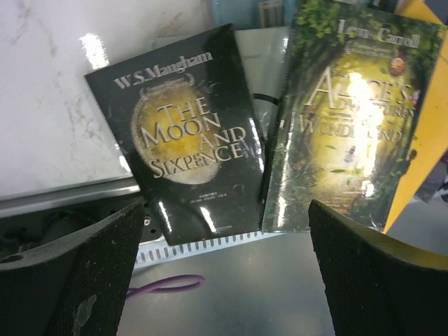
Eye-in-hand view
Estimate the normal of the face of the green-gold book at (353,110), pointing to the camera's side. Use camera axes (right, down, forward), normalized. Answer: (0.19, 0.30, -0.94)
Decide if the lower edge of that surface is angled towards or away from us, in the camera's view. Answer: away
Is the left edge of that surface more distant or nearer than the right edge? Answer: nearer
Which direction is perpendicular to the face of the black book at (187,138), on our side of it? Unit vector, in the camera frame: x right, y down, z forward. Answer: (-0.09, 0.42, -0.90)
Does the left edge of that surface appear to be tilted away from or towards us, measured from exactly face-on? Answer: away
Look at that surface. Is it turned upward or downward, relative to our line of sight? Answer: down
